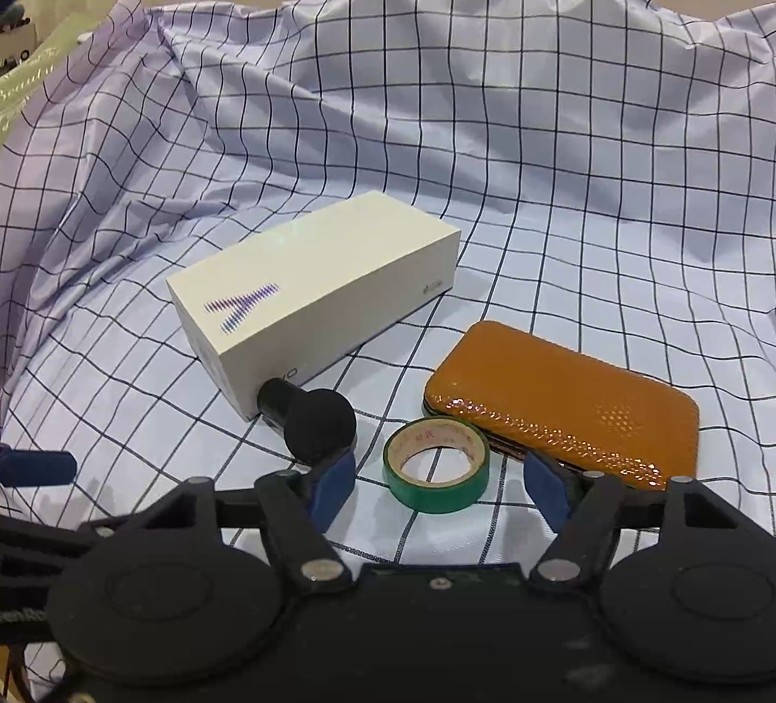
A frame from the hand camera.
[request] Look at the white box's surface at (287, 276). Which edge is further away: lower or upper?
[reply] the upper edge
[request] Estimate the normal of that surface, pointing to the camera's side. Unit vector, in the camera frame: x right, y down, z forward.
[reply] x=0.01, y=-0.70, z=-0.72
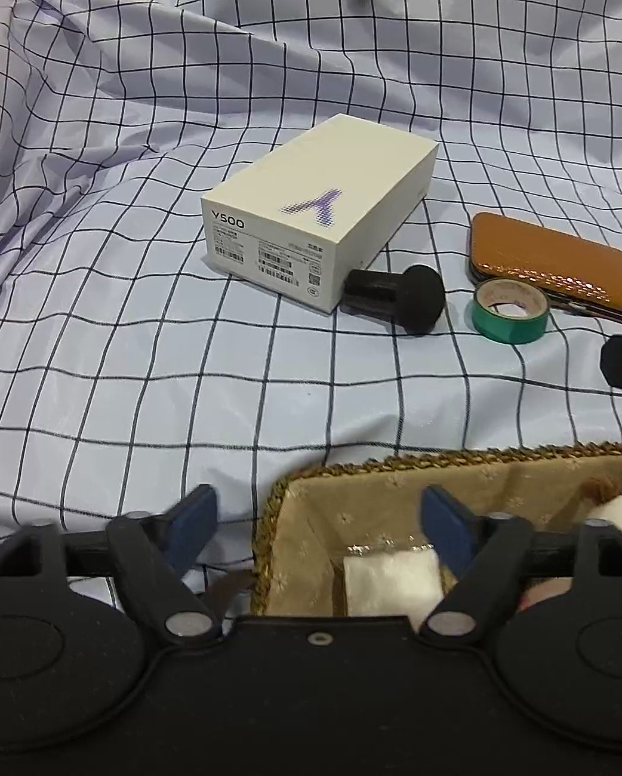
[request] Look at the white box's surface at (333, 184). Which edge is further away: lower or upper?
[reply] the upper edge
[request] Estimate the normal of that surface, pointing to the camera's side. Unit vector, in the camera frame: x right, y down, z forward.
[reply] x=0.05, y=-0.56, z=-0.82
